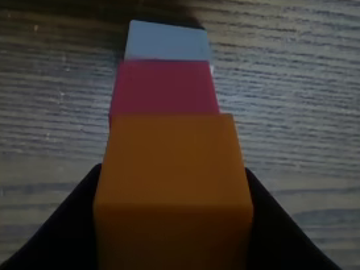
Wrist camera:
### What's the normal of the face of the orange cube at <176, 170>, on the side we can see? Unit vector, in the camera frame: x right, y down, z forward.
(0.07, -0.73, -0.68)

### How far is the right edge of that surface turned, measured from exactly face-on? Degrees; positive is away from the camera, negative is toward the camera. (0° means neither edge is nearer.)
5

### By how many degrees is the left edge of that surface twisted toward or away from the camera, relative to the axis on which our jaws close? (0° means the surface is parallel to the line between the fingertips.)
4° toward the camera

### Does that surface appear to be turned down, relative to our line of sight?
no

